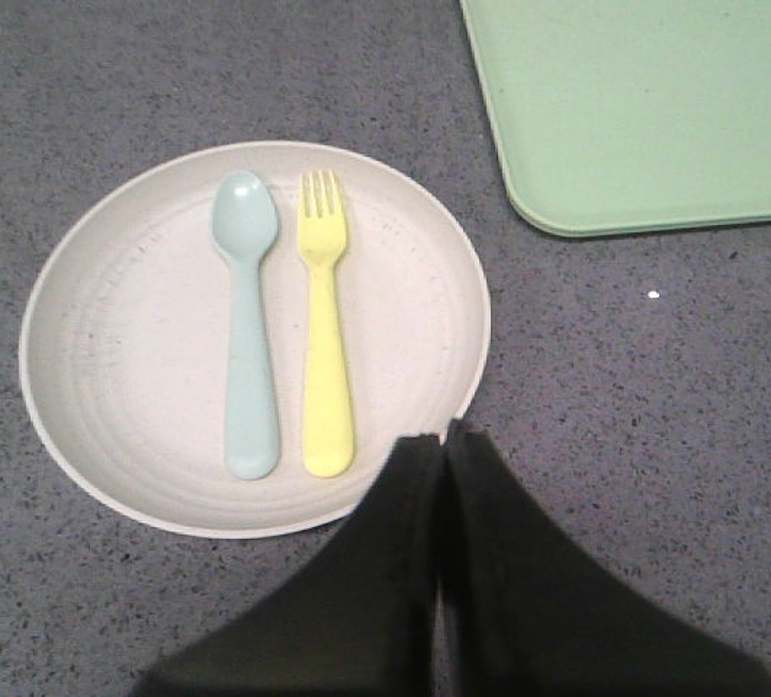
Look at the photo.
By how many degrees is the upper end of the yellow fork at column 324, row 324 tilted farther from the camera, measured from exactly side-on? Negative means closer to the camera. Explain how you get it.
Ends: upper column 317, row 172; lower column 330, row 476
Axis, lower to upper (right, down, forward): (-0.08, -0.87, 0.49)
Result: 33
